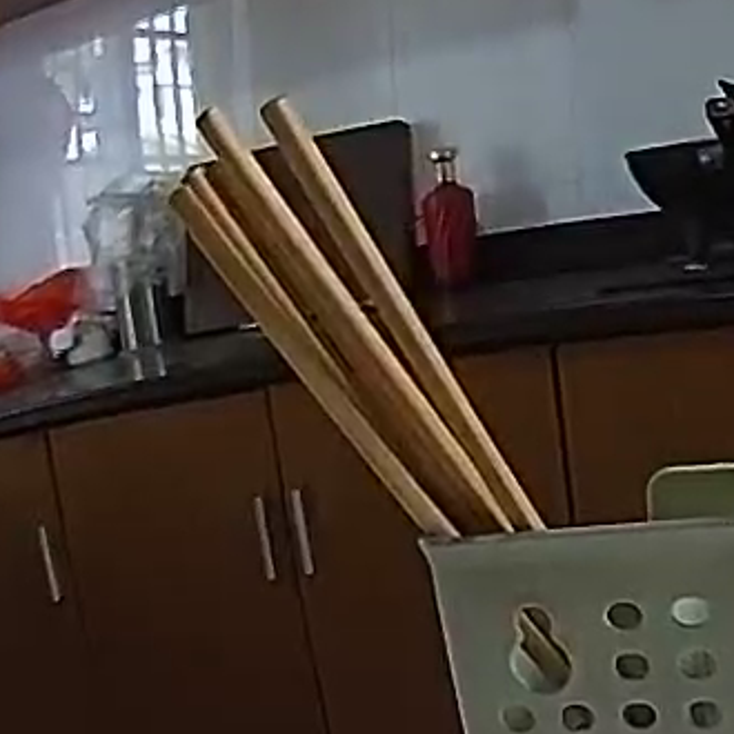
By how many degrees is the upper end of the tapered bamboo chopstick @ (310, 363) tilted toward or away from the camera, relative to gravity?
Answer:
toward the camera by 7°
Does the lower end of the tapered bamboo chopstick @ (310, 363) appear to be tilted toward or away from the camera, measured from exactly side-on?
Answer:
away from the camera
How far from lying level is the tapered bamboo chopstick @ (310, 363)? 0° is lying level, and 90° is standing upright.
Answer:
61°
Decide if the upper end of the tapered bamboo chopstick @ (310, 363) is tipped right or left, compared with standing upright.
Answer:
left
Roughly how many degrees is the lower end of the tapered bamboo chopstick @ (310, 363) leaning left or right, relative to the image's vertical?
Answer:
right by 36°
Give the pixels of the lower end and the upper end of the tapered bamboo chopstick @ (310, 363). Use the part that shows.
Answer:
(446, 543) and (180, 182)
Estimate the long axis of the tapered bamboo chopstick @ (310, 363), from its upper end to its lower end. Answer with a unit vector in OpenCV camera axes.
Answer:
x=0.59, y=0.79, z=0.18
